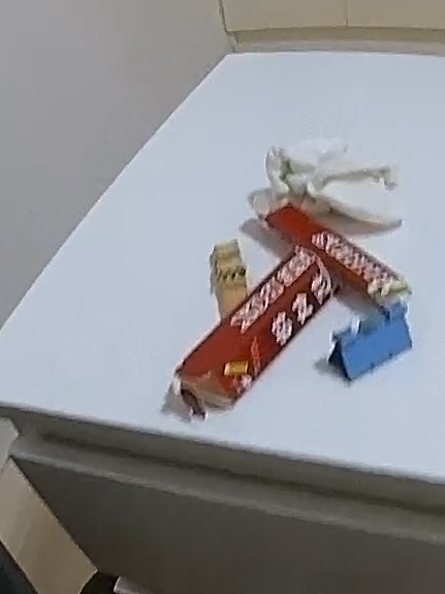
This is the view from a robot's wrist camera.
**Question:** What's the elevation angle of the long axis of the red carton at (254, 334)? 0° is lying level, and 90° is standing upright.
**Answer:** 0 degrees.

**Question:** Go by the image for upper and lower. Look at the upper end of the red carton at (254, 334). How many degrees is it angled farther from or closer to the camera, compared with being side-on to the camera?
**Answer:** 31 degrees farther.

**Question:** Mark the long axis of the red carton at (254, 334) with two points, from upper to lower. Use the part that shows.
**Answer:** (324, 263) and (186, 406)

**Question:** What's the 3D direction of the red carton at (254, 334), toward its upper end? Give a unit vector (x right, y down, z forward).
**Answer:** (0.62, -0.60, 0.51)

